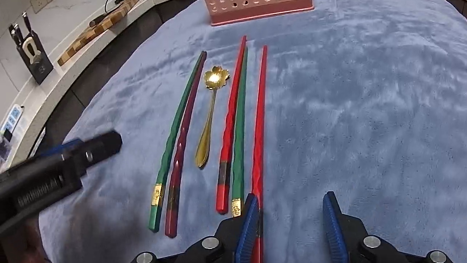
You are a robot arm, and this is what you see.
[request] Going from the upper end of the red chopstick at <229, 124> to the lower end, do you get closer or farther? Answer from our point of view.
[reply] closer
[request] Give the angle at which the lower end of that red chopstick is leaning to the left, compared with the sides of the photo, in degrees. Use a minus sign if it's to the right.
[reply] 7
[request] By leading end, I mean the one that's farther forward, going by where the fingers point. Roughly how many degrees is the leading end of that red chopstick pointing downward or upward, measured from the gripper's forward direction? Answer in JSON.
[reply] {"direction": "up", "degrees": 40}
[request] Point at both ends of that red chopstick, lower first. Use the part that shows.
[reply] <221, 214> and <244, 35>
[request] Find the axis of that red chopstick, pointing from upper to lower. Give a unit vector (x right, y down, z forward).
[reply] (-0.08, 0.78, -0.62)
